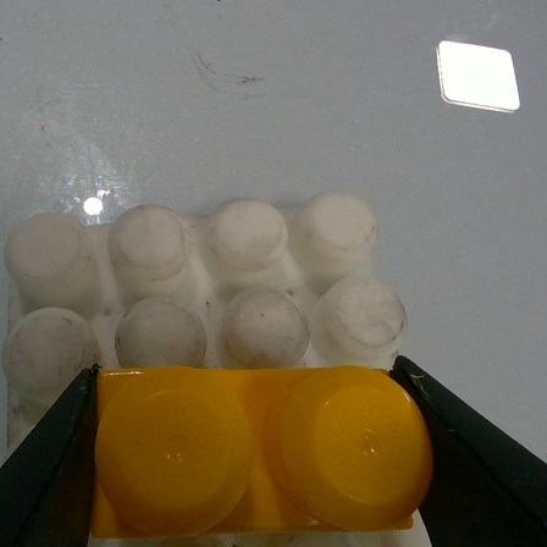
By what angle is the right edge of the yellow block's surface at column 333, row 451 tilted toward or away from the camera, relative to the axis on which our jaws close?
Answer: away by 4 deg
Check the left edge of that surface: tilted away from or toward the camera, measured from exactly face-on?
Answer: toward
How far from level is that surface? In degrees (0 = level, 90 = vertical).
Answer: 5 deg
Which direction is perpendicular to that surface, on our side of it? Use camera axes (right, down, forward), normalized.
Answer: (0.25, -0.32, -0.91)
